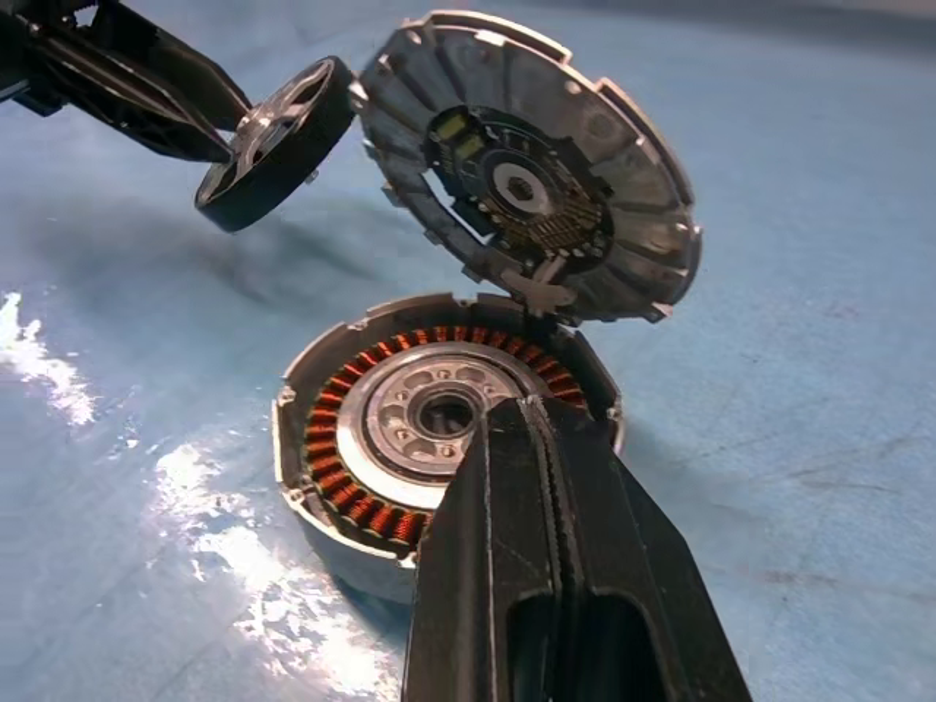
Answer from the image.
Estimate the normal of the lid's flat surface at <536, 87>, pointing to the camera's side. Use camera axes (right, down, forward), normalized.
(-0.55, 0.77, -0.32)
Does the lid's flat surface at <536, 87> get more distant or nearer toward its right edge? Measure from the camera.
Nearer
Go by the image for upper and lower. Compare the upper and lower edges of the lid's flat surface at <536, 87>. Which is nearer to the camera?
The upper edge
